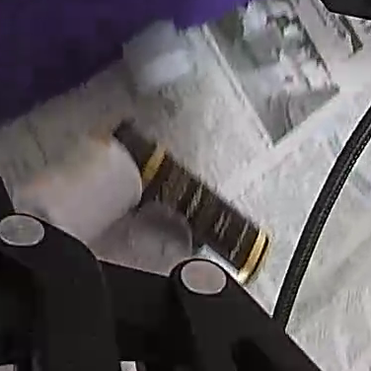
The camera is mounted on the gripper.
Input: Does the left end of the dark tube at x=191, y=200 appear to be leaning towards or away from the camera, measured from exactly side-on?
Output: towards
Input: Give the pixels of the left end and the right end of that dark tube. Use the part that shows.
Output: x=119, y=133 and x=262, y=266
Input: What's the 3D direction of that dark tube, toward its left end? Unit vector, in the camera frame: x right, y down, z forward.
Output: x=-0.72, y=-0.64, z=-0.27
